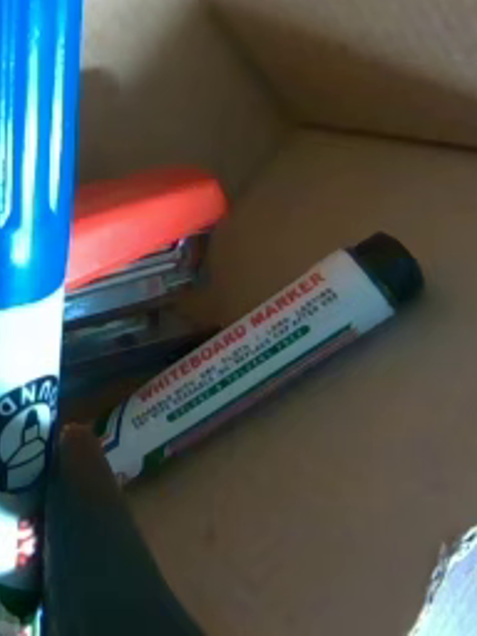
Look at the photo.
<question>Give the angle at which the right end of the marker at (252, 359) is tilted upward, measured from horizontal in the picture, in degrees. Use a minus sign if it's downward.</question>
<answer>32</answer>
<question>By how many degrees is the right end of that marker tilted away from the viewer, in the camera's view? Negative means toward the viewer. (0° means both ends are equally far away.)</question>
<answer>-8</answer>
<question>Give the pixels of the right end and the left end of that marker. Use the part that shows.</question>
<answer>(412, 257) and (102, 453)</answer>
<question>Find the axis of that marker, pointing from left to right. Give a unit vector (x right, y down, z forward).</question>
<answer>x=0.82, y=-0.56, z=-0.12</answer>
